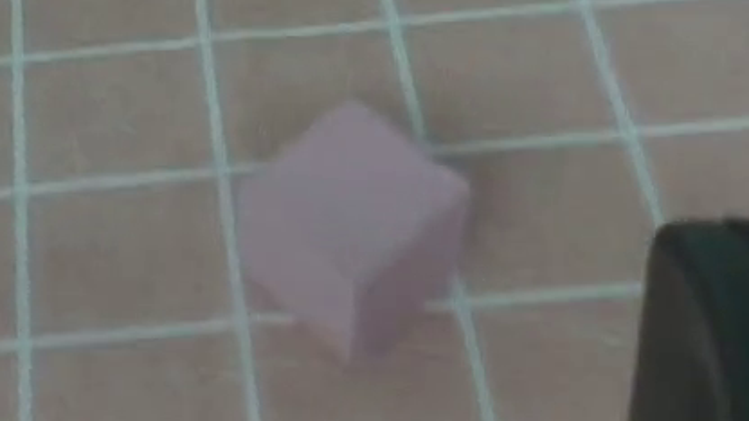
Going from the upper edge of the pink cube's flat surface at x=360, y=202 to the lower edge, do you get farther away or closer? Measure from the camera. closer
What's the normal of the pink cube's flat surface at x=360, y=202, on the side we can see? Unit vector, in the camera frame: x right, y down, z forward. (0.06, -0.52, -0.85)
